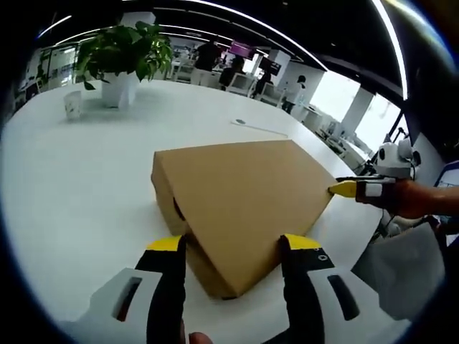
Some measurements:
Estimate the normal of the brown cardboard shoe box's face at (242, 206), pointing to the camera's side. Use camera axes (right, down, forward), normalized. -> [0.31, -0.69, -0.65]
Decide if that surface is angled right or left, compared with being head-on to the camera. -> Right
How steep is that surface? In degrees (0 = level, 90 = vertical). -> 3°
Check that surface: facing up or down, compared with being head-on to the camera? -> Up
